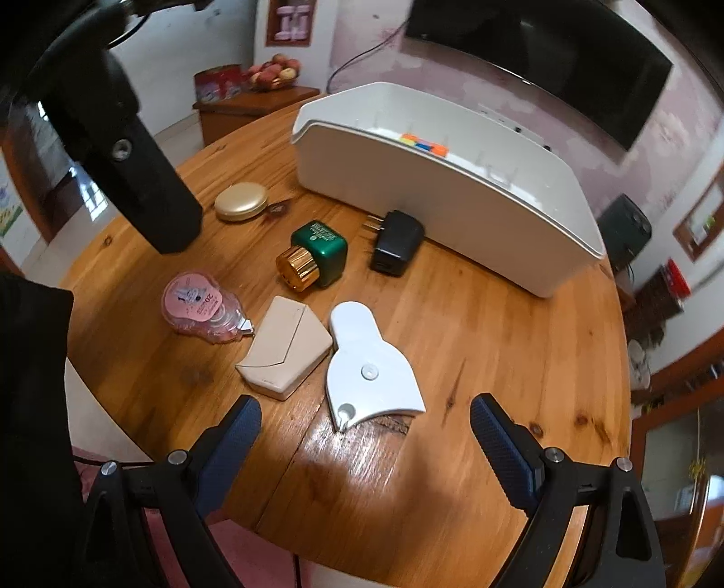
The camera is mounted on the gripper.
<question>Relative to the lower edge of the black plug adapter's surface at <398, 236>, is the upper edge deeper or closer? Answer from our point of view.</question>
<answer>Deeper</answer>
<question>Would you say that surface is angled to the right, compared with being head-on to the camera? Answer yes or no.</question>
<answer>Yes</answer>
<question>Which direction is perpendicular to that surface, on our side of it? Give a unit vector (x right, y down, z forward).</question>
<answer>x=0.20, y=-0.47, z=-0.86</answer>
